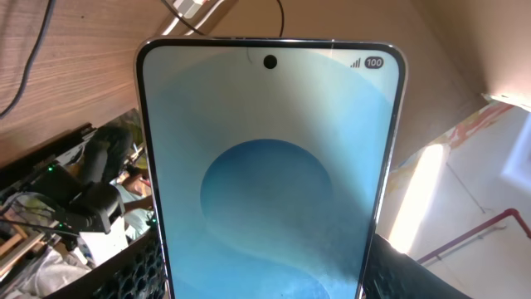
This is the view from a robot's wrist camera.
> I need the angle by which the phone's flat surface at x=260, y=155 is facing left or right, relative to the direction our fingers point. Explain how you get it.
Normal (right, down, forward): [0.01, 0.33, -0.94]
Fingers: [0.01, -0.44, 0.90]
Result: 1° right
